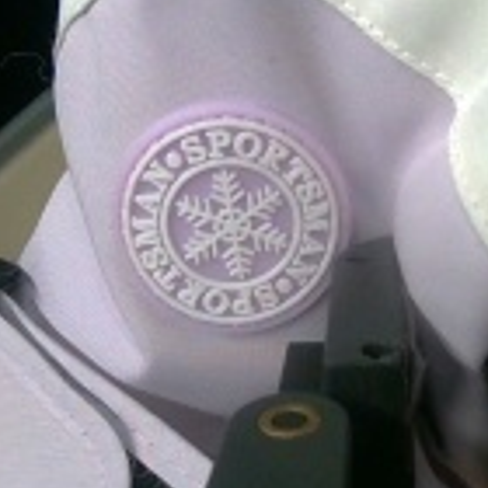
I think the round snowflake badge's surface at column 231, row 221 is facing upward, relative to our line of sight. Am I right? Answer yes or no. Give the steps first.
Normal (right, down, forward): (-0.18, 0.25, -0.95)
Result: no

